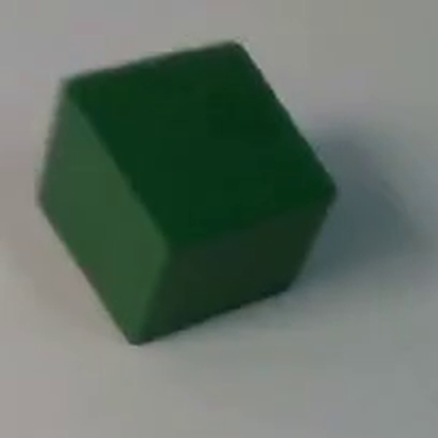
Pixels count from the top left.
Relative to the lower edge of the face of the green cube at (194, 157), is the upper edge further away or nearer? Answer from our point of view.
further away
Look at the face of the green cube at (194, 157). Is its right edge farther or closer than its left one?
farther
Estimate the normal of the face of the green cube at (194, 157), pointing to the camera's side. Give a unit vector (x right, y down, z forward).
x=0.20, y=-0.58, z=-0.79
